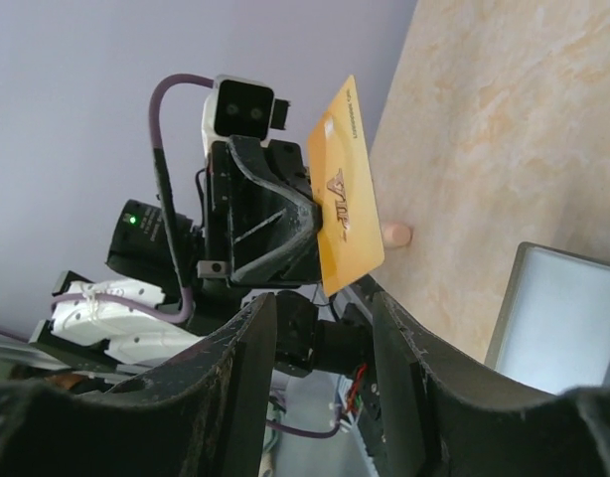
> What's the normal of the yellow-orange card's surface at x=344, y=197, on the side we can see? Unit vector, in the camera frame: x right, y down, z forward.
x=-0.92, y=-0.04, z=-0.38
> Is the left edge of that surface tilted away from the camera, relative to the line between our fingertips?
Yes
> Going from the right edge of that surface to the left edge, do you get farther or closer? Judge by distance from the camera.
Farther
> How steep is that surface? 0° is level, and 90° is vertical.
16 degrees
